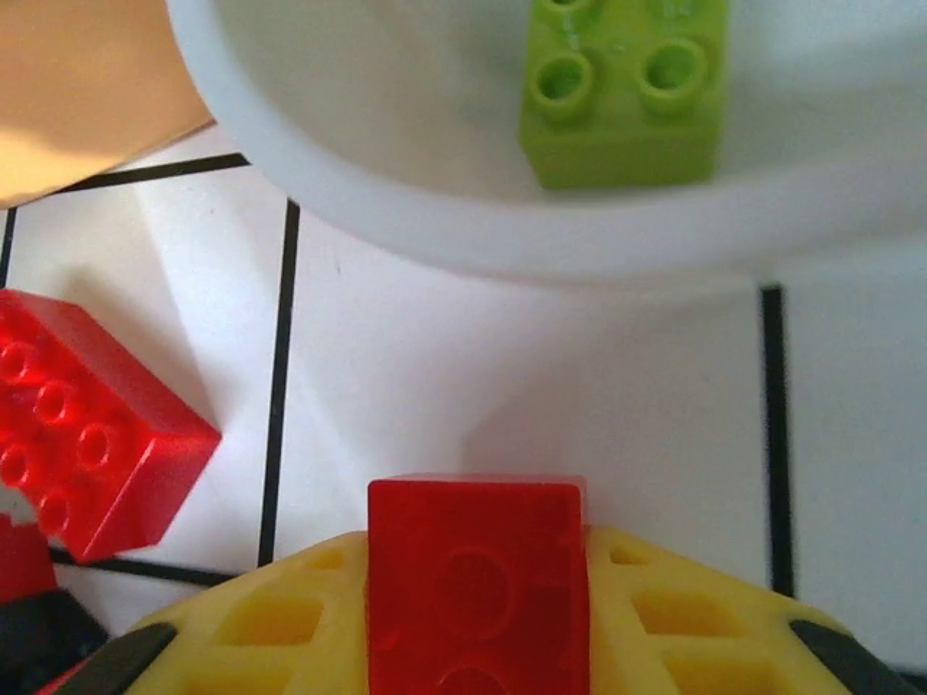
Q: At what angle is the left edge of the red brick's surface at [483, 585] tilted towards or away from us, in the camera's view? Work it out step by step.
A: Normal (right, down, forward): (-0.21, -0.08, -0.97)
Result: 11 degrees away from us
